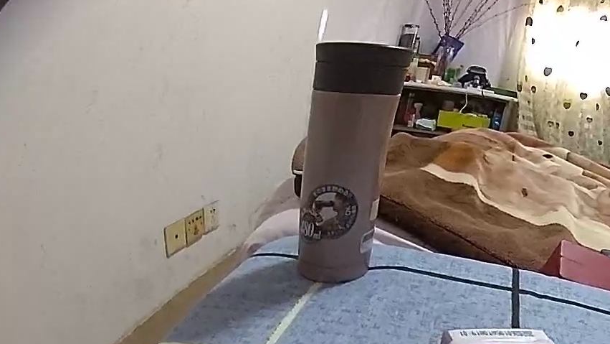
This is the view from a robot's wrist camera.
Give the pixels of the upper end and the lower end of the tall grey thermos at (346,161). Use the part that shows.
(372,42) and (330,284)
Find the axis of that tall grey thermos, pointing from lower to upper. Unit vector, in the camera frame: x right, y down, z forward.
[0.06, -0.97, -0.22]
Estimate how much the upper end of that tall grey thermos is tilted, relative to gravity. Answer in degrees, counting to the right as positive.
3
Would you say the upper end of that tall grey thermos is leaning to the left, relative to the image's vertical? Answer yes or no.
No.
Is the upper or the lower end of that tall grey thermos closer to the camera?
The upper end.
